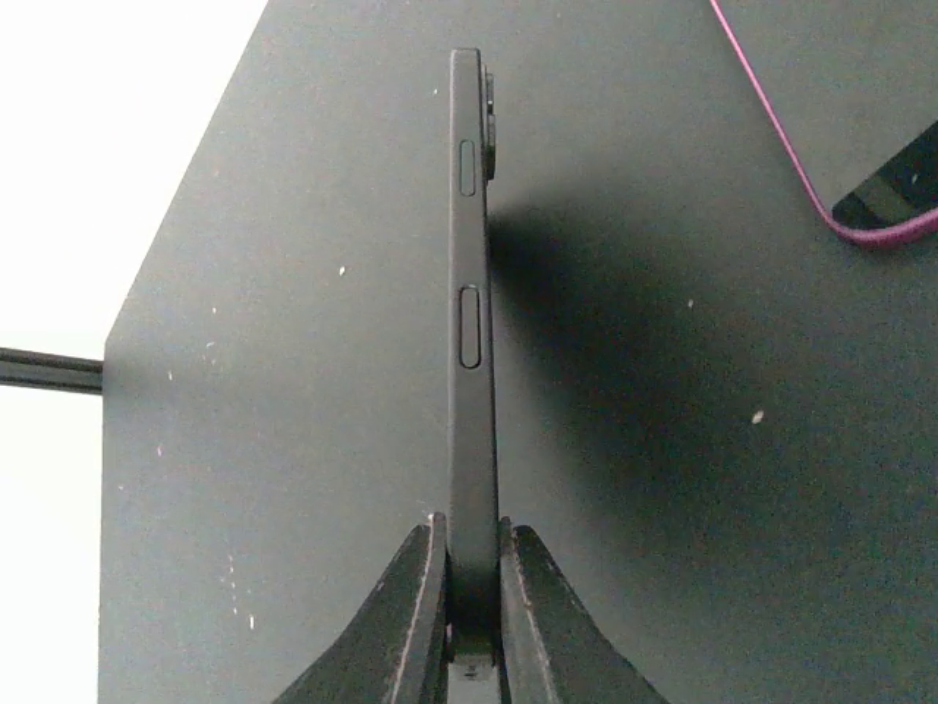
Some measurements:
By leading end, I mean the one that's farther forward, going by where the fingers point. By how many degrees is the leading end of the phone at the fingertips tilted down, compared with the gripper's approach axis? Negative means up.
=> -38
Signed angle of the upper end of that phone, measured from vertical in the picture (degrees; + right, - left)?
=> -1
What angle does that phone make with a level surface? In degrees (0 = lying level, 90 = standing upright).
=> 9°
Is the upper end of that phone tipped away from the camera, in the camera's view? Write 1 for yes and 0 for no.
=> 1
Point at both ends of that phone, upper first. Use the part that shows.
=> (464, 49) and (476, 678)
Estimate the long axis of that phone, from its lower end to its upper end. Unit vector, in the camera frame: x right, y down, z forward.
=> [-0.02, -0.89, 0.45]
